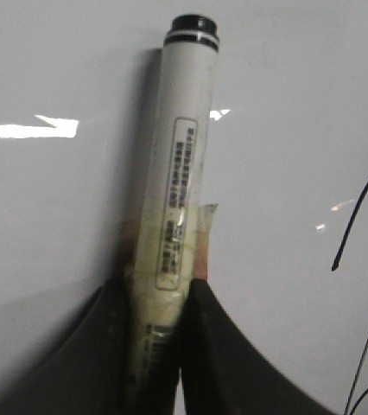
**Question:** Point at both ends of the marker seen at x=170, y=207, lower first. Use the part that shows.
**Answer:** x=141, y=406 and x=197, y=15

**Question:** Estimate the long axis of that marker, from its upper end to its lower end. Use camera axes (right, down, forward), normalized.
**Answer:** [-0.14, 0.99, -0.07]

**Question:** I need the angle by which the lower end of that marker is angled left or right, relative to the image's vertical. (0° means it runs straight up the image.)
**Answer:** left by 8°

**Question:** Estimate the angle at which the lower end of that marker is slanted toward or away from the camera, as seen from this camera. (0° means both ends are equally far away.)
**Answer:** toward the camera by 5°

